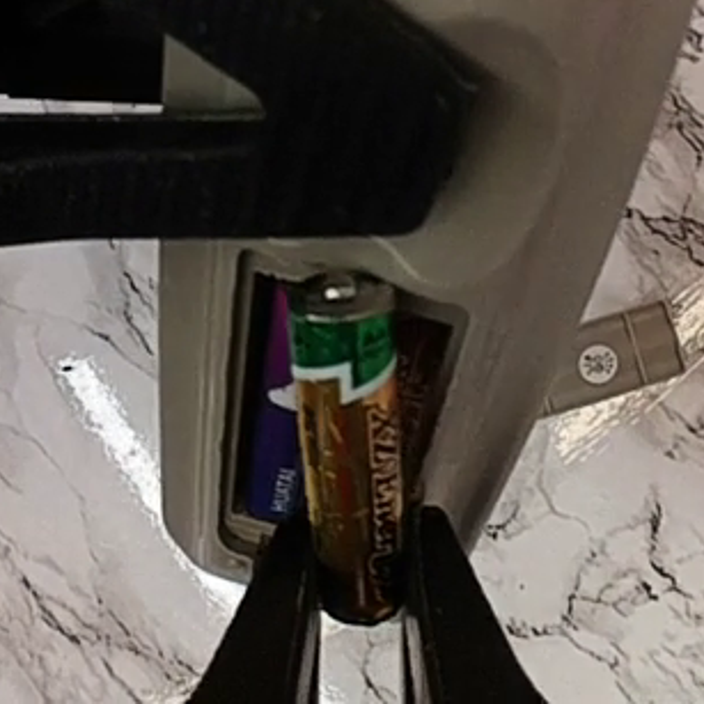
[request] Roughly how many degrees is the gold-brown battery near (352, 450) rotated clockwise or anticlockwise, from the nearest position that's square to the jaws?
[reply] anticlockwise by 4 degrees
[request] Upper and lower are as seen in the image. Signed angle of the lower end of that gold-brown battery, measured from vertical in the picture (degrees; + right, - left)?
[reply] 4
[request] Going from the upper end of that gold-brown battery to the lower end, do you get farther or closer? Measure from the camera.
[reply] farther
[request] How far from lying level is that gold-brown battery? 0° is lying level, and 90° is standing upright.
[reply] 32 degrees
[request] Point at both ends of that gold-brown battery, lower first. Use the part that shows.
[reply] (366, 625) and (339, 275)
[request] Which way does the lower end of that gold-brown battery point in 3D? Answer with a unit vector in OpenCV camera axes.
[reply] (0.06, 0.88, 0.47)
